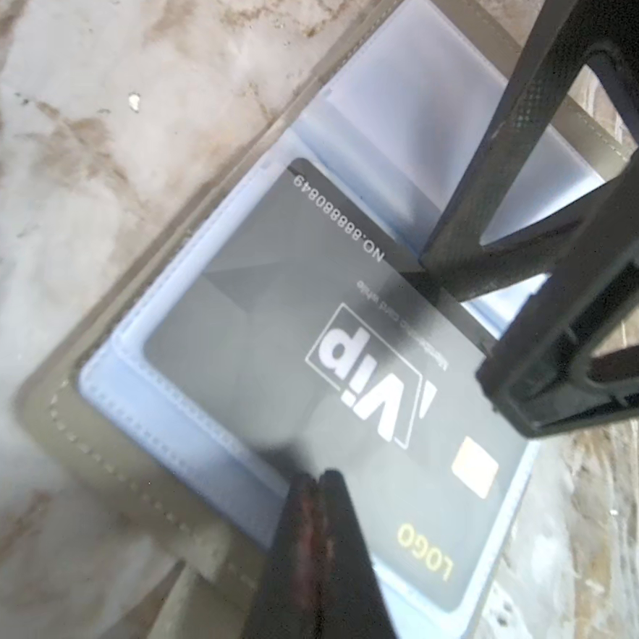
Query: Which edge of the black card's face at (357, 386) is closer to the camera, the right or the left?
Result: left
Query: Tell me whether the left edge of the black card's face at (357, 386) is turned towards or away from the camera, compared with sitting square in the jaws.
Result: towards
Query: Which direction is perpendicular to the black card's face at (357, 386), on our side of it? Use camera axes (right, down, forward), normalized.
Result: (0.35, -0.12, -0.93)
